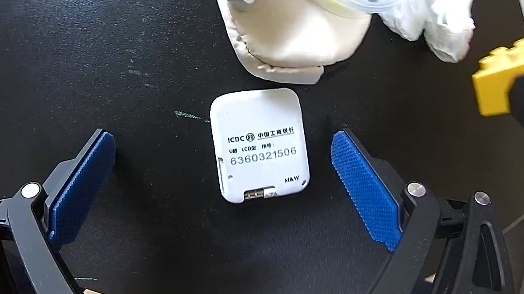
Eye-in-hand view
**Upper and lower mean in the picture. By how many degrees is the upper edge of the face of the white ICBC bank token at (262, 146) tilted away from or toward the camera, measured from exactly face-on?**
3° toward the camera

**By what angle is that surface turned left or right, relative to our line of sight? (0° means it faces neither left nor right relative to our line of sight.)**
11° right

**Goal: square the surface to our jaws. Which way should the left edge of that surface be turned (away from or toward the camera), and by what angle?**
Turn it 2° away from the camera

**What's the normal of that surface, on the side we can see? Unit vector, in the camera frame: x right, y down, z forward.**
x=0.19, y=0.05, z=-0.98

